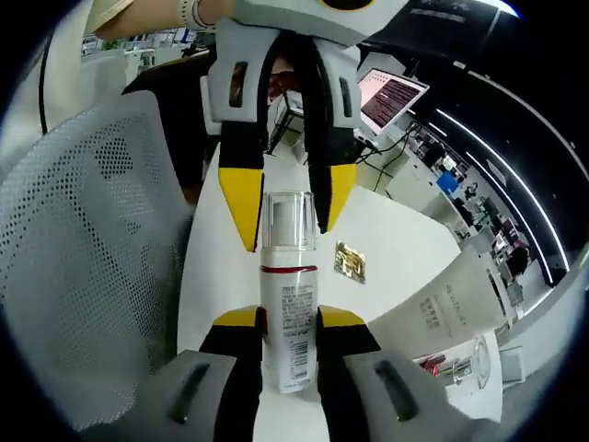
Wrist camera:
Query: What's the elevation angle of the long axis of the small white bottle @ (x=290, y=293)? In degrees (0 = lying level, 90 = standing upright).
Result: 31°
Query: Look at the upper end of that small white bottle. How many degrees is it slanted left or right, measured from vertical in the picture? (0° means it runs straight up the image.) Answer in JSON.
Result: {"direction": "left", "degrees": 1}
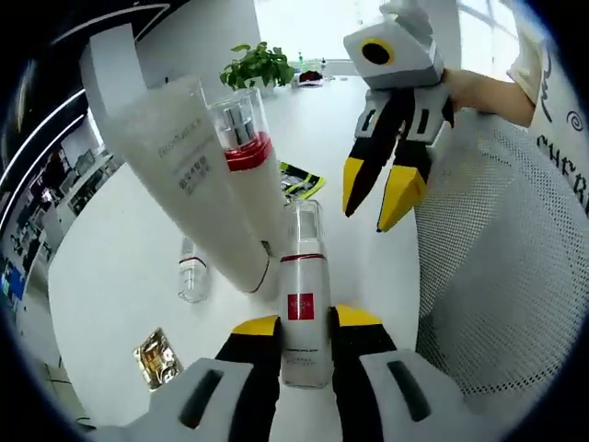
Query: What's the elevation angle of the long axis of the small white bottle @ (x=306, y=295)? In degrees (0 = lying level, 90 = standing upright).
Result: 13°
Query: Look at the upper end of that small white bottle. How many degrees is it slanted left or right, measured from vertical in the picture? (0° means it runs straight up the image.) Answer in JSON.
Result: {"direction": "left", "degrees": 1}
